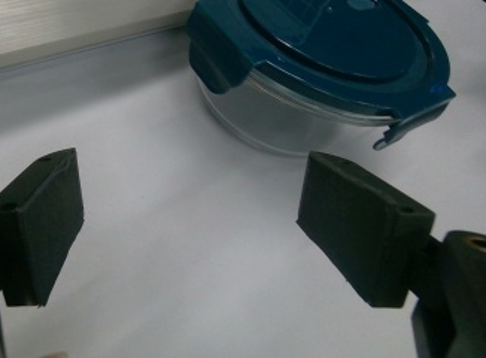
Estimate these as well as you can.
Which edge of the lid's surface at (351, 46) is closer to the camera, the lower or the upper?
The lower edge.
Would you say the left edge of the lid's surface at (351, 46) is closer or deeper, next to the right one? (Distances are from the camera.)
Closer.
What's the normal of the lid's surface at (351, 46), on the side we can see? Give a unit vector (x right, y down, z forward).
[0.39, -0.44, -0.80]
